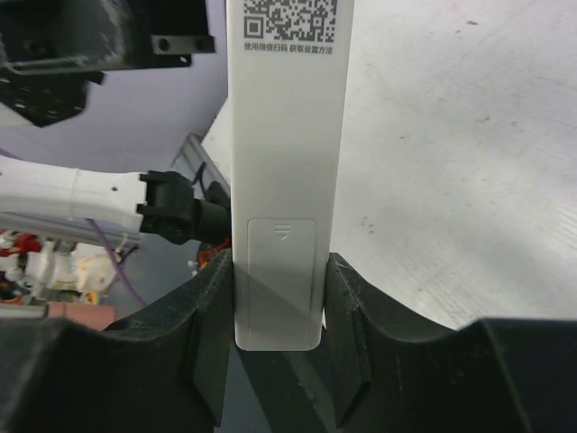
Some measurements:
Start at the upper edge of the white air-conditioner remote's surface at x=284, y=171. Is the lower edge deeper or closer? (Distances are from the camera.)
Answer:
deeper
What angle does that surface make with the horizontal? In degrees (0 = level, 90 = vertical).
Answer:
62°
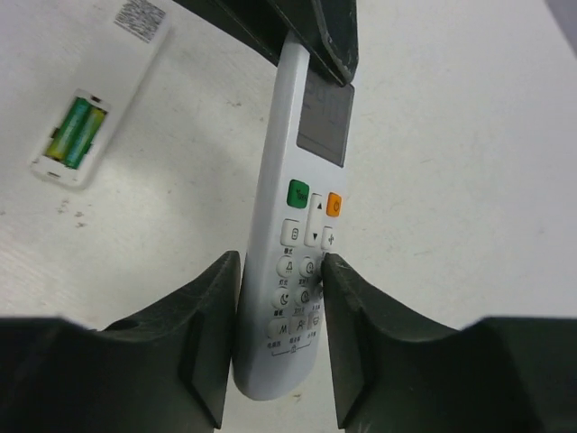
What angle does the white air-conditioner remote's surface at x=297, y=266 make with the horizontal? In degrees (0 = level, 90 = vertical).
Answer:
21°
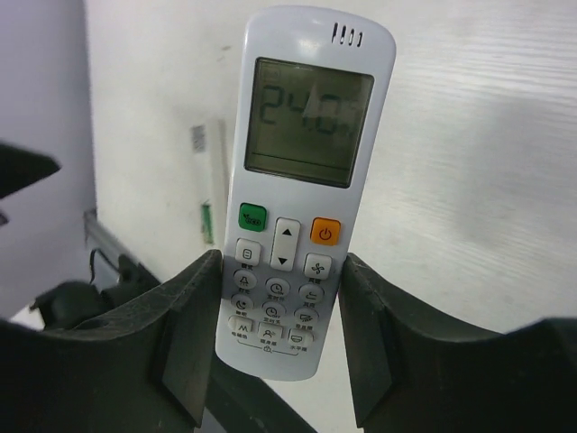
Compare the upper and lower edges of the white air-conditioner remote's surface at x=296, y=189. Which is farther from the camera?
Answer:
the lower edge
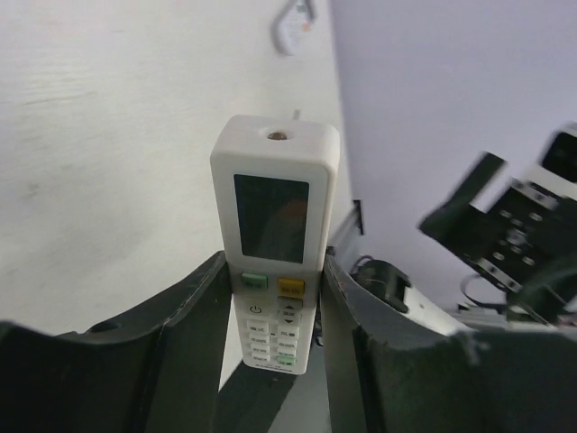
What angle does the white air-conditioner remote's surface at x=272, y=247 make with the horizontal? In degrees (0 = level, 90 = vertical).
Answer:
77°
